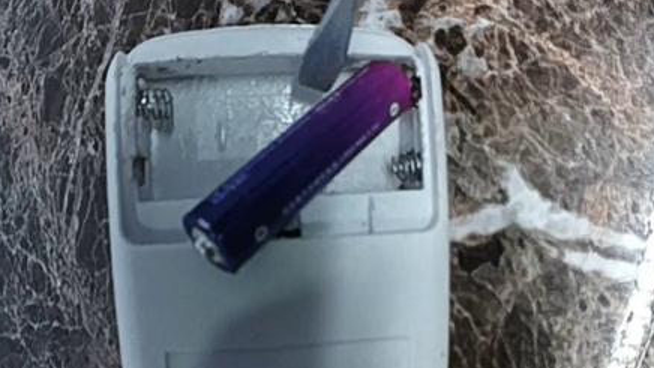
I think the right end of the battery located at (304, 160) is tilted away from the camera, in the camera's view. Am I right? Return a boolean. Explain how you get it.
Ends: right (407, 68); left (203, 254)
Axis, left to right (right, down, forward): x=0.65, y=-0.62, z=0.43
Result: True
